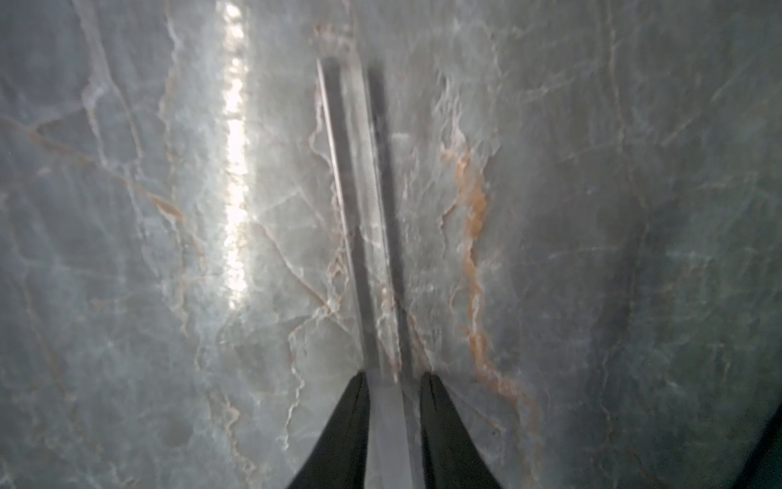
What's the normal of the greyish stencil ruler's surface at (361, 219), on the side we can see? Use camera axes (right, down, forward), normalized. (0.02, 0.29, -0.96)
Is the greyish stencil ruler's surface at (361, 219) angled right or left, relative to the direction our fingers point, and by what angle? right by 2 degrees
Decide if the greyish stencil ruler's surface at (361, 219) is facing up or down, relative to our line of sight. down
